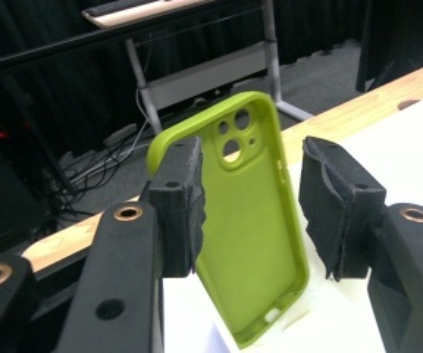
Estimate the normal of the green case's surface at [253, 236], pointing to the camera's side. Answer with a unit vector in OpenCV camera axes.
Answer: (0.52, 0.24, -0.82)
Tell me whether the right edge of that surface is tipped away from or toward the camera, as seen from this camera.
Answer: away
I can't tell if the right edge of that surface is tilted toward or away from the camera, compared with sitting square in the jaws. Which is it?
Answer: away
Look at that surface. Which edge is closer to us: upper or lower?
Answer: upper
